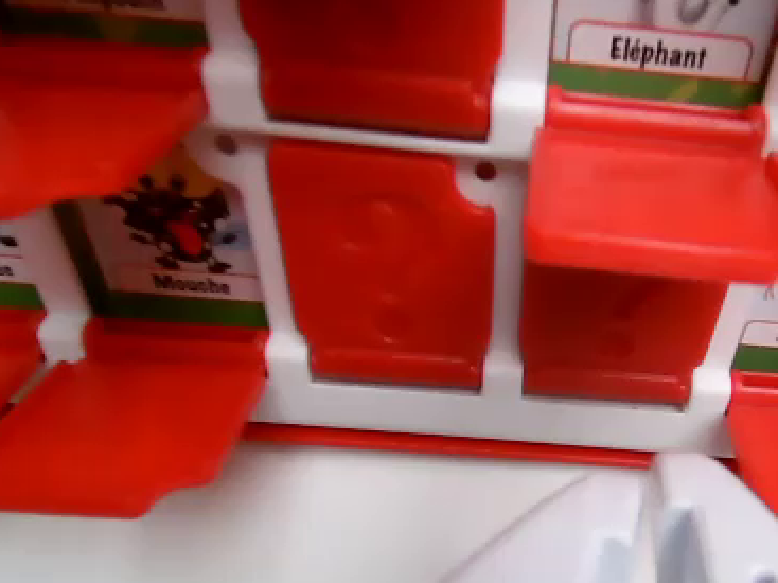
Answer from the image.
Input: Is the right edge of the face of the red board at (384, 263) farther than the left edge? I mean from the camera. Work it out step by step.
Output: Normal (right, down, forward): (-0.19, 0.54, -0.82)
Result: No.
